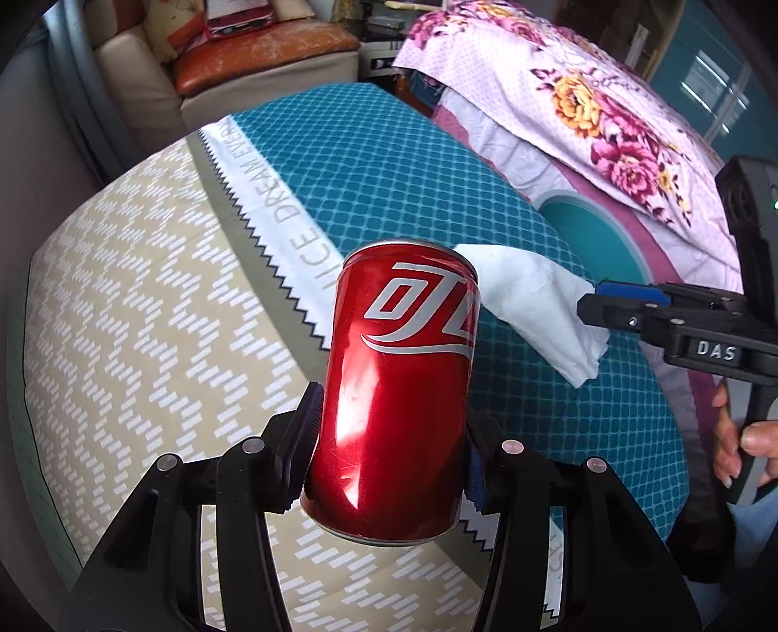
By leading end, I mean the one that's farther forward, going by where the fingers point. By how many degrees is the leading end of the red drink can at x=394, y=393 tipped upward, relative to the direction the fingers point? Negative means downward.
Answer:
59
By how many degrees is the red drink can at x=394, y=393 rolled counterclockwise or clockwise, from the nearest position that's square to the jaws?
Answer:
clockwise by 7 degrees
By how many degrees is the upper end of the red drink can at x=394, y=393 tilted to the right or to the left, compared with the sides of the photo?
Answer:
to the right by 6 degrees
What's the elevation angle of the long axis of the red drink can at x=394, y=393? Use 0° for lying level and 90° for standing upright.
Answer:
8 degrees
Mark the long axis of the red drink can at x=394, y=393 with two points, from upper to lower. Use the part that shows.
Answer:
x=407, y=239 and x=377, y=545
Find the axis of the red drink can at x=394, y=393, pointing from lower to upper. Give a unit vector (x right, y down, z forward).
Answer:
(0.09, -0.96, 0.27)
